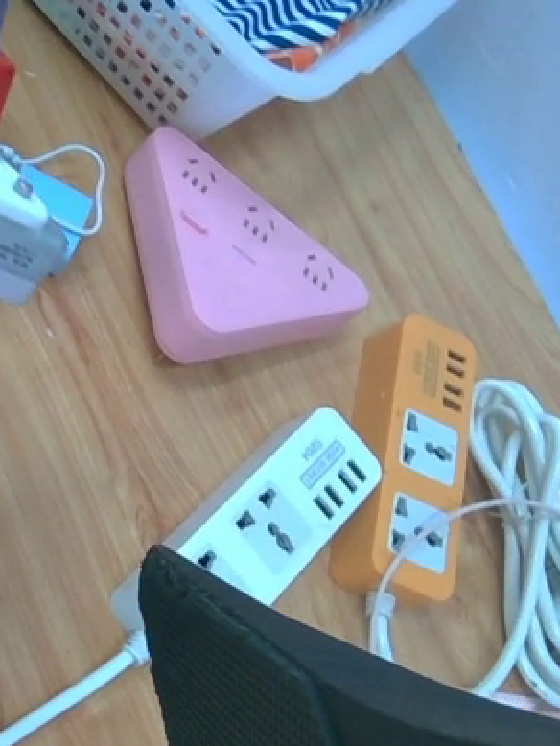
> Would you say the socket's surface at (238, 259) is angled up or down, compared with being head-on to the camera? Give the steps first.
Normal (right, down, forward): (0.65, -0.48, -0.59)
Result: up
